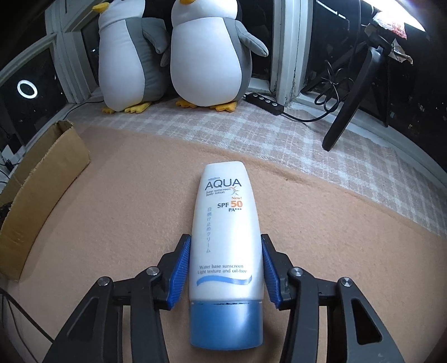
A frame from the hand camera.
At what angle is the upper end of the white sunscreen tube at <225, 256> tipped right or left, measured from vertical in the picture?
1° left
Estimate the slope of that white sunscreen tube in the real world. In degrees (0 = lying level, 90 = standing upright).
1°
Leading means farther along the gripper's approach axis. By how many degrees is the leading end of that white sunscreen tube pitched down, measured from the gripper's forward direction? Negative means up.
-39
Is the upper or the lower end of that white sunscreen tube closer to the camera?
lower
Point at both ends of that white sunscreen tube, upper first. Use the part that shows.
<224, 161> and <227, 350>
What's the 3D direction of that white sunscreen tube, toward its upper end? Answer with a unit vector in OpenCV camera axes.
[-0.01, -0.76, 0.65]
